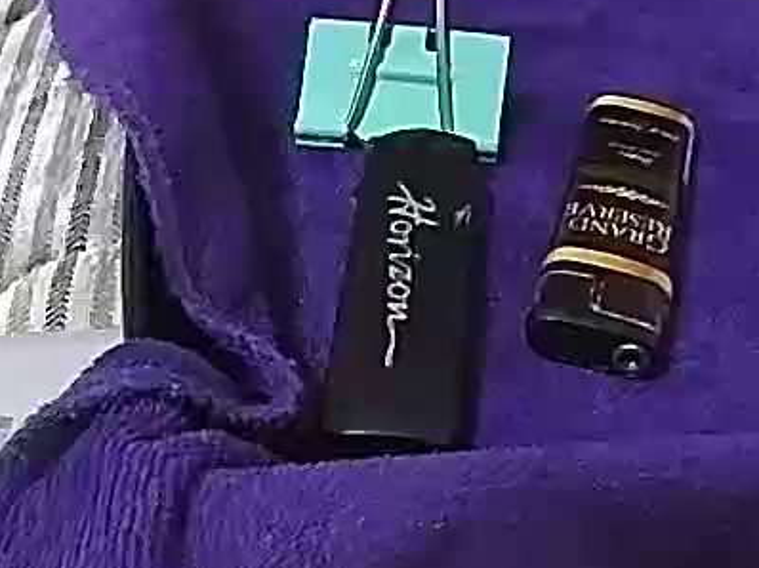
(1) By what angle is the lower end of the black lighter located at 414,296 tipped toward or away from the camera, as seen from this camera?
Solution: Toward by 48 degrees
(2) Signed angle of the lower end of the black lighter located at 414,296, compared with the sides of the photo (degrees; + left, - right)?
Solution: 7
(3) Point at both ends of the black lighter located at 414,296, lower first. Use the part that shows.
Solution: 396,462 and 435,130
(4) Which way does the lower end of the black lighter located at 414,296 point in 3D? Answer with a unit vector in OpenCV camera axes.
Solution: x=-0.10, y=0.67, z=-0.73
